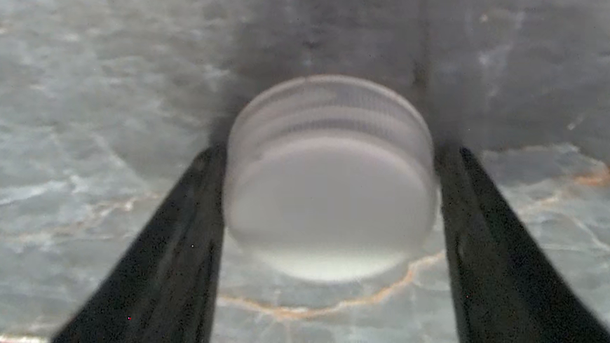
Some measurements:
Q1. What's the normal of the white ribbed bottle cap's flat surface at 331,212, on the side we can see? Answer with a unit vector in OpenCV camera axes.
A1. (-0.03, 0.71, -0.71)

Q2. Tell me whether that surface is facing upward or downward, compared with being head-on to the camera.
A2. down

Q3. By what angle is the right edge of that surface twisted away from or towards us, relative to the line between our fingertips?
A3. away by 1°

